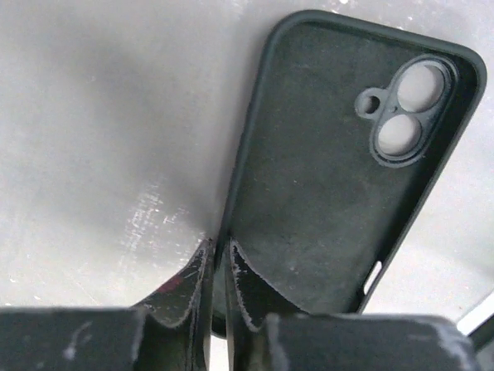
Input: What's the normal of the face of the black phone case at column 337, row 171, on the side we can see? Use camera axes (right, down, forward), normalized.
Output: (0.02, 0.41, -0.91)
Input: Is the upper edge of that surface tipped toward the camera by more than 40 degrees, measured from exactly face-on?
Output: no
